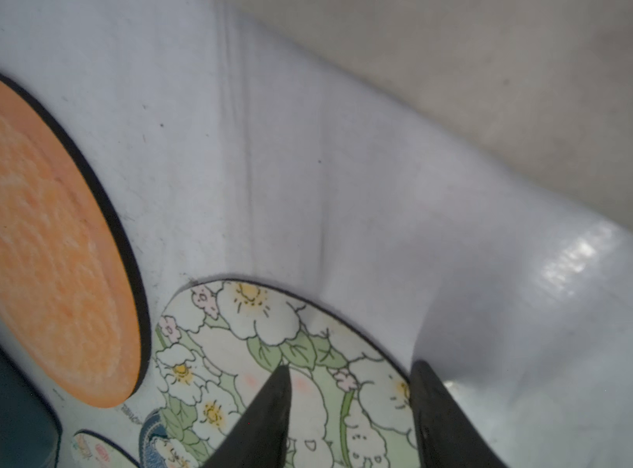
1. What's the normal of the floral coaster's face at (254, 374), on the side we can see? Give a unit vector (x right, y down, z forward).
x=-0.47, y=0.31, z=-0.83
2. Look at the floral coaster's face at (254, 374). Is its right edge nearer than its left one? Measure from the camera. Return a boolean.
True
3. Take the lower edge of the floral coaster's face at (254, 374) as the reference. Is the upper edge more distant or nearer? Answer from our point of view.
Nearer.
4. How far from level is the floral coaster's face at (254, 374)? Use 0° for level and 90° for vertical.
2 degrees.
